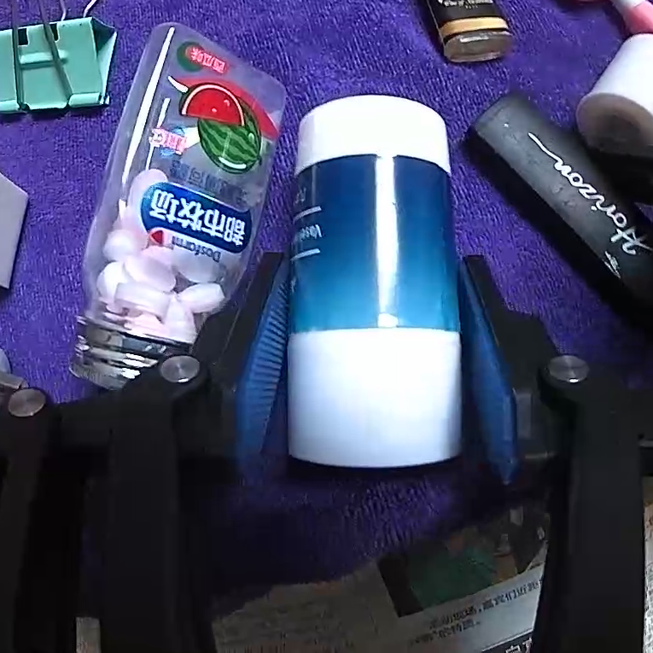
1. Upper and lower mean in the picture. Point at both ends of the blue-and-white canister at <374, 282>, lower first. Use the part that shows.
<376, 467> and <373, 95>
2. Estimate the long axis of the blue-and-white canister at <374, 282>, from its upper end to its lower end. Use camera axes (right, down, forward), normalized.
(-0.02, 0.99, -0.11)
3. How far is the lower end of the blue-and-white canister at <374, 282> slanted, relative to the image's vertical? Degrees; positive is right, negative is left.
0
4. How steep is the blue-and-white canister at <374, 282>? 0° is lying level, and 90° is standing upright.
1°
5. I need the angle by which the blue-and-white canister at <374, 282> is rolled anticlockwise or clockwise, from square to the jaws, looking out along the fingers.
0°
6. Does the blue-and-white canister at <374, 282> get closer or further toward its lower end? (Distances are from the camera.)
closer
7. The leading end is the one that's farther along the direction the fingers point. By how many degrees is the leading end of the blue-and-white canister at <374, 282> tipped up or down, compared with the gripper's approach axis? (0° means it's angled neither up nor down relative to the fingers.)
48° up
